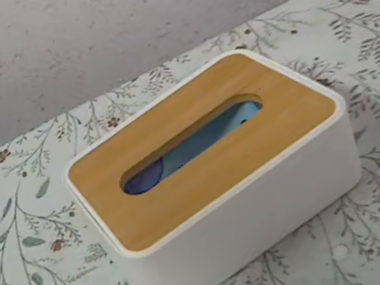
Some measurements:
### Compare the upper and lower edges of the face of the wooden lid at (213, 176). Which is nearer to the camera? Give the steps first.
Normal (right, down, forward): x=-0.29, y=-0.72, z=-0.63
Result: Lower.

